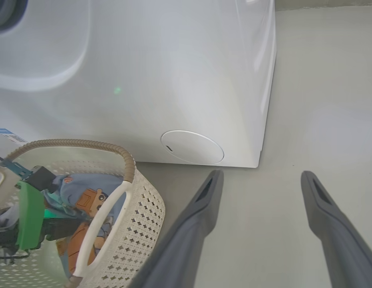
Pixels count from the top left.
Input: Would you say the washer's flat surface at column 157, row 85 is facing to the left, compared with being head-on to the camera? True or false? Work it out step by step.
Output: Normal (right, down, forward): [-0.31, 0.82, -0.48]
Result: True.
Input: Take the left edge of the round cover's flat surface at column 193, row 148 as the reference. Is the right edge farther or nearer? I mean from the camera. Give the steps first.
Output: Normal (right, down, forward): [-0.31, 0.82, -0.47]
Result: Nearer.
